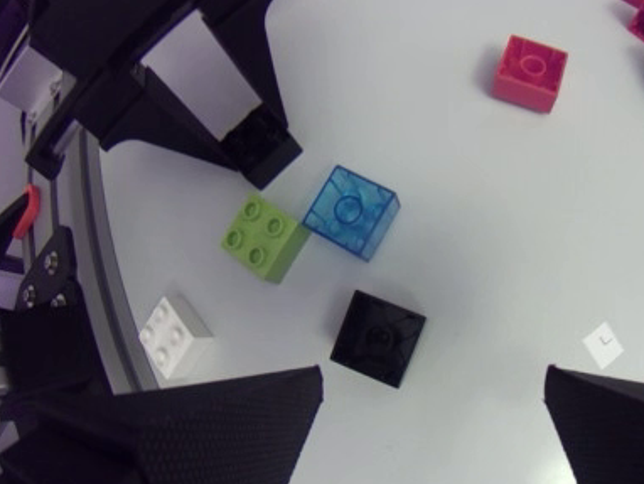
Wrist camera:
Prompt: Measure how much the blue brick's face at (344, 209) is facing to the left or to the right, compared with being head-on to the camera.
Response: To the left by 9°.

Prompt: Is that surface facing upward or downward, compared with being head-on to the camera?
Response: Upward.

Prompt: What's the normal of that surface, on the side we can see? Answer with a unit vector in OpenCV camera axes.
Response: (-0.21, -0.19, -0.96)

